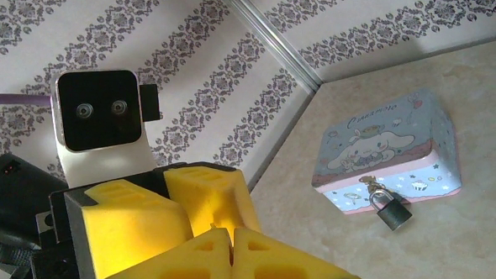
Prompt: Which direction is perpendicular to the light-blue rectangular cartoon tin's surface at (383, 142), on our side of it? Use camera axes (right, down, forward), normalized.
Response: x=-0.70, y=-0.62, z=-0.37

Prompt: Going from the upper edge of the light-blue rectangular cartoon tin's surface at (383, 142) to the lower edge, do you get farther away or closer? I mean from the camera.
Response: closer

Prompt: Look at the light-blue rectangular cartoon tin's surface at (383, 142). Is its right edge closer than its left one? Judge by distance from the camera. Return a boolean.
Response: true

